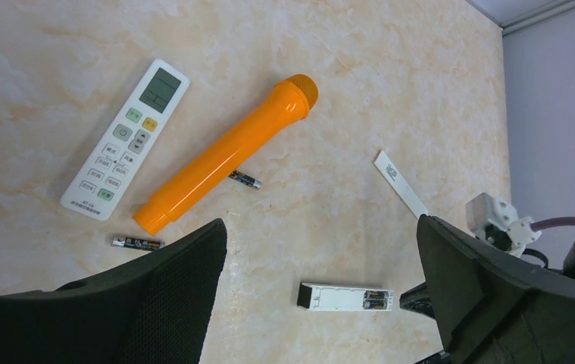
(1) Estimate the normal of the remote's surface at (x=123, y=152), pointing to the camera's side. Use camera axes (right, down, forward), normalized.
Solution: [0.52, -0.08, -0.85]
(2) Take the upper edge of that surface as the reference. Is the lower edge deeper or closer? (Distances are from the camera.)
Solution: closer
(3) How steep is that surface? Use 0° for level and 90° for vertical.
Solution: 1 degree
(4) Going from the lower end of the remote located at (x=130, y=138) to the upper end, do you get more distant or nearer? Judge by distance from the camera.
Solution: more distant
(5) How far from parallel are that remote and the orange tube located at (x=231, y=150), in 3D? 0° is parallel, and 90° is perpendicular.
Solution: 22 degrees
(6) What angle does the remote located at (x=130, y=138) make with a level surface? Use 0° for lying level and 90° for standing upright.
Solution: 1 degree
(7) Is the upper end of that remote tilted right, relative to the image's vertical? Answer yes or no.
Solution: yes
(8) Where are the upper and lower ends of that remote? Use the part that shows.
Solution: (x=172, y=66) and (x=85, y=214)
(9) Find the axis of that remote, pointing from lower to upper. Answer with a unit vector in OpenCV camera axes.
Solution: [0.34, -0.89, 0.30]
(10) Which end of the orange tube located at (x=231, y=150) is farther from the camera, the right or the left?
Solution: right
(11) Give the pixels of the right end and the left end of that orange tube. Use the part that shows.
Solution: (x=311, y=80) and (x=143, y=228)
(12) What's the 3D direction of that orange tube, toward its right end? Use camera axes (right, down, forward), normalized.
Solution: [0.64, -0.67, 0.37]
